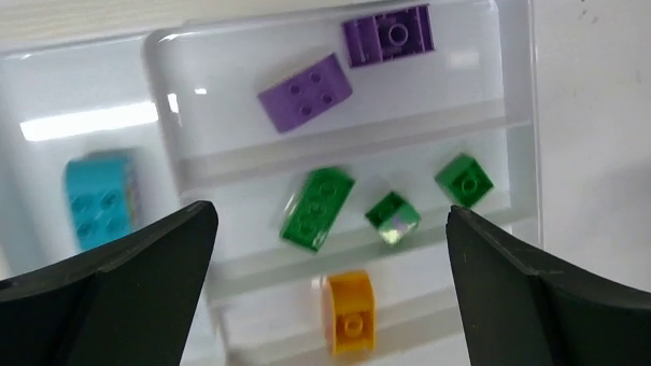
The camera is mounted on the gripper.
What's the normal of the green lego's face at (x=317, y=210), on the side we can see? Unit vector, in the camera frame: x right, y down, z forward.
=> [0.19, 0.25, -0.95]
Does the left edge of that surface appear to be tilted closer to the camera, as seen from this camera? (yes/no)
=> yes
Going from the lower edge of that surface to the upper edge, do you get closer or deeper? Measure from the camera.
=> closer
